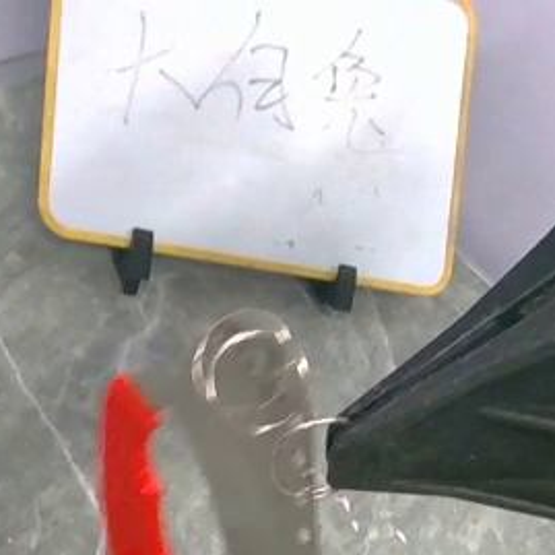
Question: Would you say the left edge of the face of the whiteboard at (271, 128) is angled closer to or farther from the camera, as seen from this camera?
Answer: Closer.

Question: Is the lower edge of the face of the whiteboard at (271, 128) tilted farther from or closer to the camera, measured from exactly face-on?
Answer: Closer.

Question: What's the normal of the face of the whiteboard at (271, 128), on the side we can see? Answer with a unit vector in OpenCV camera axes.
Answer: (0.42, -0.14, -0.89)

